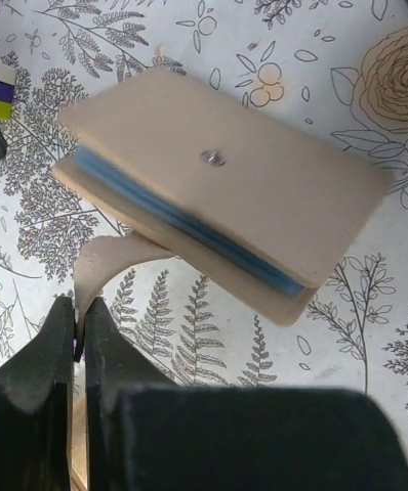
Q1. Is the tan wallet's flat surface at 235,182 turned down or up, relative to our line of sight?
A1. up

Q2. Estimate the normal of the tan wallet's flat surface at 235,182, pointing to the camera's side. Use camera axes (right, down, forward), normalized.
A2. (0.32, -0.65, -0.69)

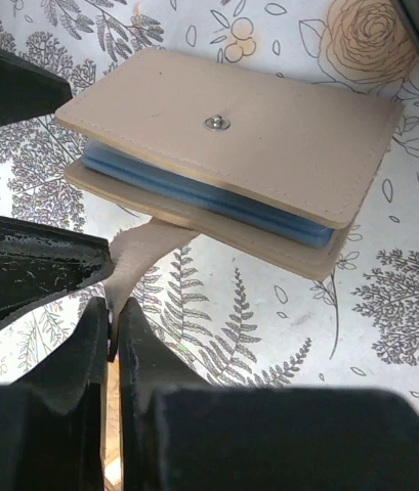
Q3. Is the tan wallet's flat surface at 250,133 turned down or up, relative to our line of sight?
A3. up

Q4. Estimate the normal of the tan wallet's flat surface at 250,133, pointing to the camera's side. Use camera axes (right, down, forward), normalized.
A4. (0.11, -0.67, -0.73)

